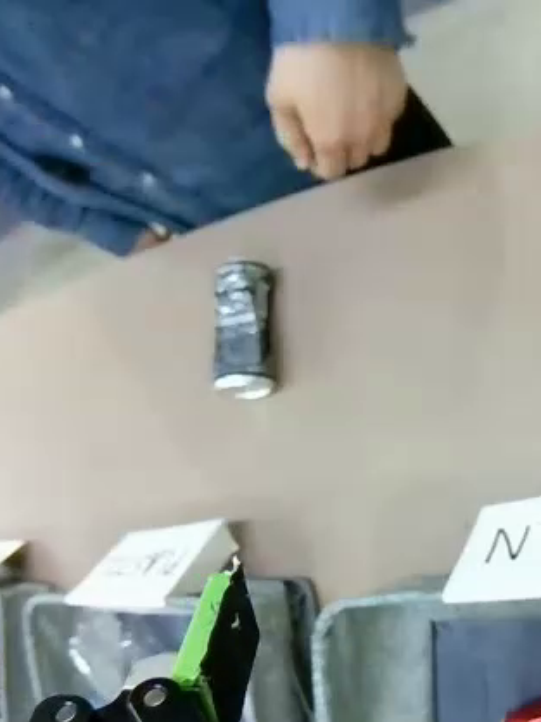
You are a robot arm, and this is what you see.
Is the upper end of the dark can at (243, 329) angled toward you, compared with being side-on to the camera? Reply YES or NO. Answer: NO
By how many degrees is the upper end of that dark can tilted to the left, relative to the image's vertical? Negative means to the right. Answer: 1
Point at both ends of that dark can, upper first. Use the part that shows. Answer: (242, 259) and (244, 398)
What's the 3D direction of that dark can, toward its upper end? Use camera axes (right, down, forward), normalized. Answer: x=-0.04, y=-0.96, z=0.26
